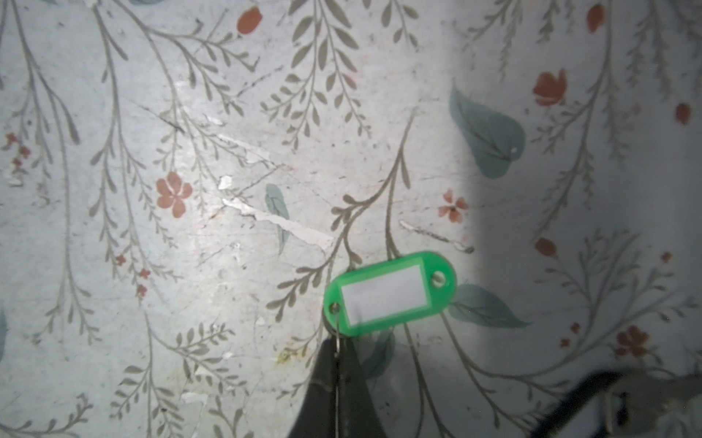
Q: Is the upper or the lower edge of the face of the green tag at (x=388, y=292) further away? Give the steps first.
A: Normal (right, down, forward): x=0.03, y=0.14, z=-0.99
Result: Lower
